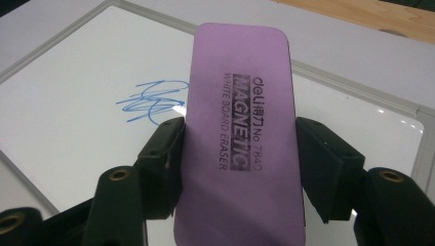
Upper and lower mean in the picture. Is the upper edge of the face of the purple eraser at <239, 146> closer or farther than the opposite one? Farther.
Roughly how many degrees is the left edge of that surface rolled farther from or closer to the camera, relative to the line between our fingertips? Farther by 2 degrees.
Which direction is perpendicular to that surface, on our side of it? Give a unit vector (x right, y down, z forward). [-0.02, -0.29, -0.96]
